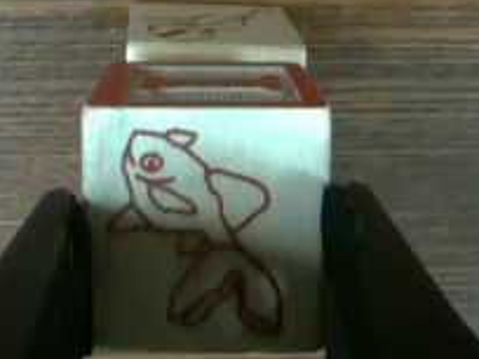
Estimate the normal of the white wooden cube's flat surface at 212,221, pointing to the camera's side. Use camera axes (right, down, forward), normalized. [0.05, 0.25, -0.97]
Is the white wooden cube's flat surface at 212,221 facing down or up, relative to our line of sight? down
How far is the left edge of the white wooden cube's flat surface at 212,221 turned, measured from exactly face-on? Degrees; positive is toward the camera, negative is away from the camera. 1
